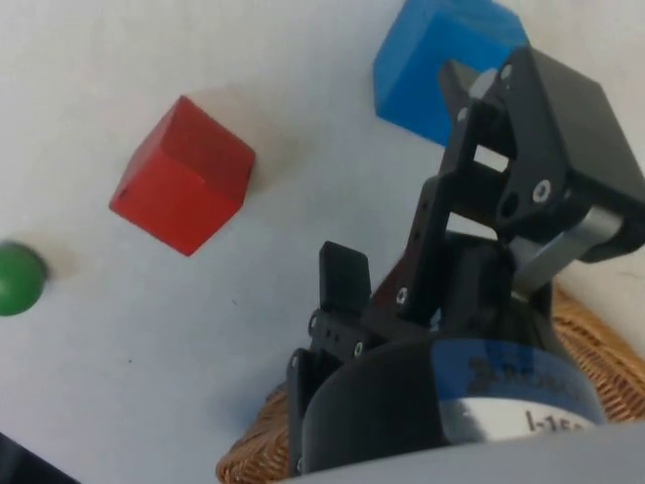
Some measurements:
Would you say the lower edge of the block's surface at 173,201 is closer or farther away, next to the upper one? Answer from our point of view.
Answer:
farther away
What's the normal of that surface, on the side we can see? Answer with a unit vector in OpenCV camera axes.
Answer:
[-0.04, 0.65, -0.76]
